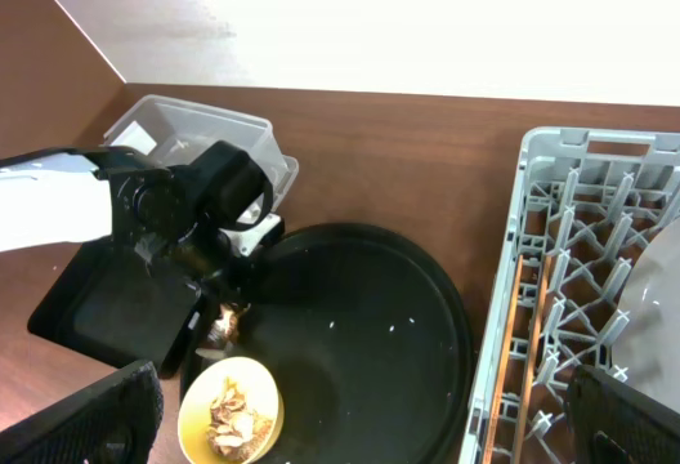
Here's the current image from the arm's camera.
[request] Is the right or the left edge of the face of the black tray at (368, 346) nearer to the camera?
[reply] the right edge
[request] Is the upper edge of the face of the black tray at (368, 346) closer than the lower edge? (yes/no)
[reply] no
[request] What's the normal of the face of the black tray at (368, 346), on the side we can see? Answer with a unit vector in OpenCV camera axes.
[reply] [-0.28, -0.53, -0.80]
